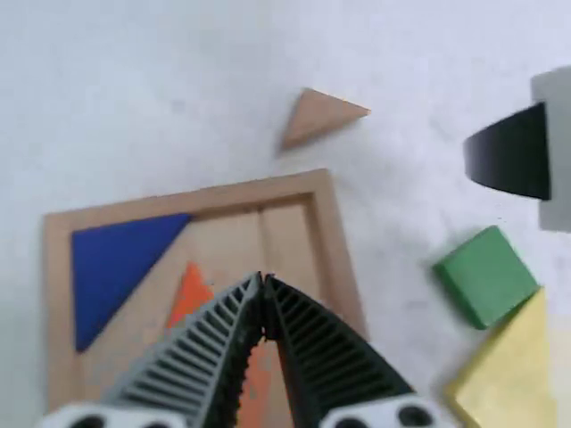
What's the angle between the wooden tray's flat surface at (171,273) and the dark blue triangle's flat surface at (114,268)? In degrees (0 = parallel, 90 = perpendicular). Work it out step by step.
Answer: Normal (right, down, forward): x=0.11, y=-0.31, z=-0.95
Other normal: x=0.12, y=-0.27, z=-0.95
Result: 2 degrees.
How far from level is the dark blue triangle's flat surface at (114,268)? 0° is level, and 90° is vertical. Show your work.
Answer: Normal (right, down, forward): x=0.12, y=-0.27, z=-0.95
Up: x=0.10, y=-0.33, z=-0.94
Result: 3 degrees.
